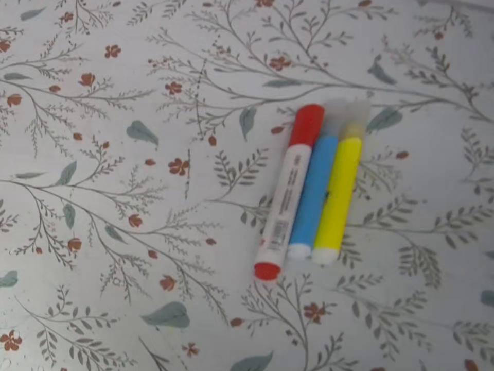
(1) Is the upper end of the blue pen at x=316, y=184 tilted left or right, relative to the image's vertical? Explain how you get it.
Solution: Ends: upper x=338, y=99; lower x=297, y=259
Result: Right
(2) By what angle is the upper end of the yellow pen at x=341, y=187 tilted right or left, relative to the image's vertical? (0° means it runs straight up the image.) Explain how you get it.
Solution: Ends: upper x=360, y=101; lower x=323, y=265
Result: Right by 13 deg
